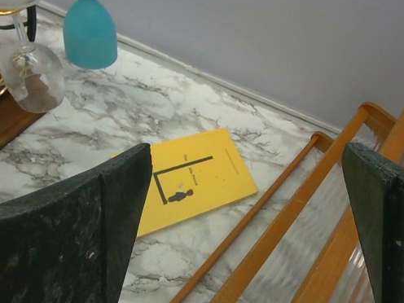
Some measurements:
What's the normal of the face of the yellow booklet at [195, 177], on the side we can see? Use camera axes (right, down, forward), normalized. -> x=0.15, y=-0.52, z=-0.84
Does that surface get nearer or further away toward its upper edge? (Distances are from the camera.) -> further away
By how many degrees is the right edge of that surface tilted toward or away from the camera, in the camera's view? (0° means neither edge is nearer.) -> 8 degrees away from the camera
